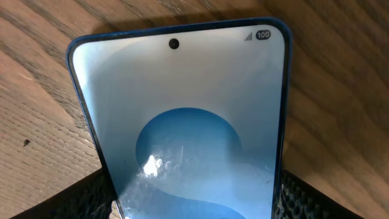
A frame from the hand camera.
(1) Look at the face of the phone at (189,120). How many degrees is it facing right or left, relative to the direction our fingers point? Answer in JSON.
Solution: {"direction": "left", "degrees": 2}
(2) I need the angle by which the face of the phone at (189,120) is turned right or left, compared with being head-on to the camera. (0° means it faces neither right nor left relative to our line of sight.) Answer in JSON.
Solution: {"direction": "left", "degrees": 4}
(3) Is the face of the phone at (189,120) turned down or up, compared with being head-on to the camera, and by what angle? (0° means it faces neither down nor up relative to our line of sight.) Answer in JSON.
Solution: {"direction": "down", "degrees": 23}
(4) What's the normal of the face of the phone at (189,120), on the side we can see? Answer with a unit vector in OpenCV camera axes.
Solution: x=-0.04, y=0.34, z=-0.94
